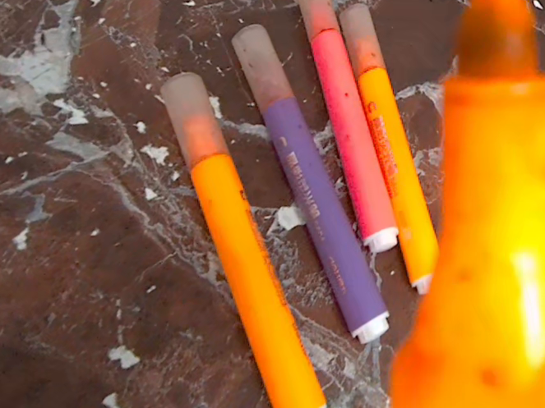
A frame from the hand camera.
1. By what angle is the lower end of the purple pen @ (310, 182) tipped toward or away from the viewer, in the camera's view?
toward the viewer by 16°
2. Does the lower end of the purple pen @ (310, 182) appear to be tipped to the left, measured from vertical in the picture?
no
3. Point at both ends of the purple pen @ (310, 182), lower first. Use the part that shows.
(378, 337) and (243, 28)
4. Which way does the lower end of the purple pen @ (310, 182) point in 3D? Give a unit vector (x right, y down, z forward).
(0.39, 0.88, -0.26)
